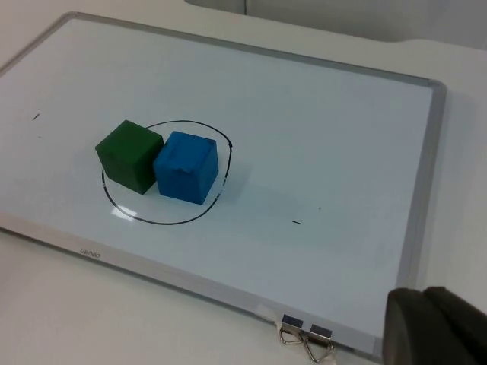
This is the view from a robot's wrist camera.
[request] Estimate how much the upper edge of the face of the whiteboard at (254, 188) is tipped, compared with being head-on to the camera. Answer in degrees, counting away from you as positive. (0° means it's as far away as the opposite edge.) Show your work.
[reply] Normal (right, down, forward): (-0.02, -0.67, -0.74)
Result: 41
